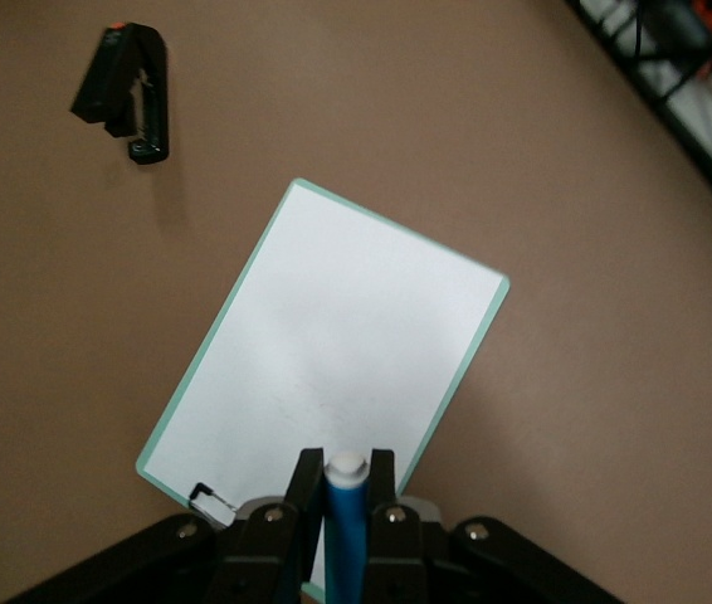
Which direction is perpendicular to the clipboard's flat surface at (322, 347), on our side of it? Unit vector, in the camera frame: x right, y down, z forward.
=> x=-0.22, y=-0.16, z=-0.96
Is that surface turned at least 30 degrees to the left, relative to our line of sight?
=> no
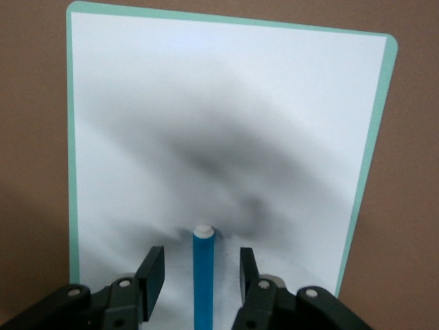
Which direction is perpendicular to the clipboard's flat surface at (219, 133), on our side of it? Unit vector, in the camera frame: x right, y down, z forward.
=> x=-0.06, y=0.20, z=-0.98
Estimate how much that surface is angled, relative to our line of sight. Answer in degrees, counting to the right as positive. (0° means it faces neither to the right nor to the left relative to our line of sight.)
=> -3
